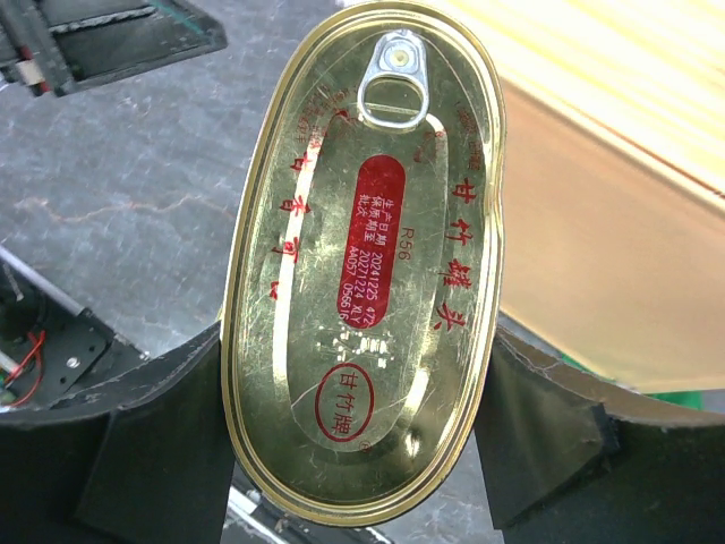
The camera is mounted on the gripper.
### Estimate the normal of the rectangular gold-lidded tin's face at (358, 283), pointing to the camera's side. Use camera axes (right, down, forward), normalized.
[0.00, -0.18, -0.98]

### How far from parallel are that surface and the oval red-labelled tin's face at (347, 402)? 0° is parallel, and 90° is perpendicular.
4°

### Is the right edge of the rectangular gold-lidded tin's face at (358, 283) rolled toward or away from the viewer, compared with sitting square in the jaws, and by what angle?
toward the viewer by 1°

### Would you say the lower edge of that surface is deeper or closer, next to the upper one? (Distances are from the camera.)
closer

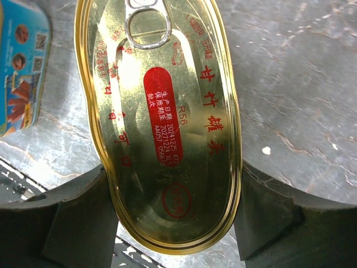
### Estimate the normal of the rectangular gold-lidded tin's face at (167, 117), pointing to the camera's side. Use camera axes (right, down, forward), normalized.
[-0.05, 0.18, -0.98]

